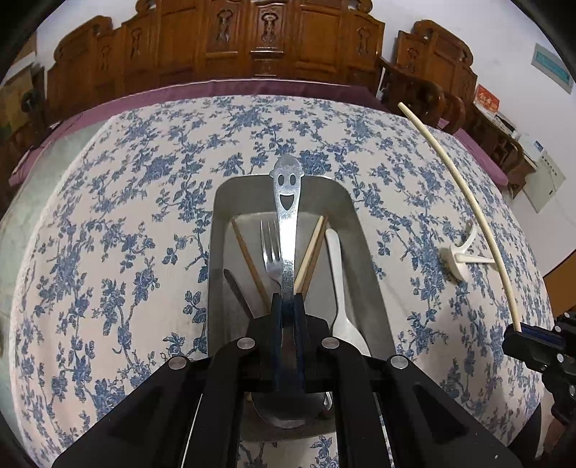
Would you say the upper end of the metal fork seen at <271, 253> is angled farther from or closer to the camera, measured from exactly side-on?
Farther.
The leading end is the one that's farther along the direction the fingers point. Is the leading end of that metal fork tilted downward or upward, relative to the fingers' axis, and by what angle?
43° up.
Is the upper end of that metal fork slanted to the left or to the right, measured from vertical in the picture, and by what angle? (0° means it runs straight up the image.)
7° left.
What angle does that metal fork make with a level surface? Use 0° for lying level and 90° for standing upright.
0°.
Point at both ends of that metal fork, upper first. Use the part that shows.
<268, 219> and <276, 288>
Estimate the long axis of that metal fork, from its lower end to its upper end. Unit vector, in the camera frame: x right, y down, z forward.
x=-0.14, y=-0.82, z=0.55
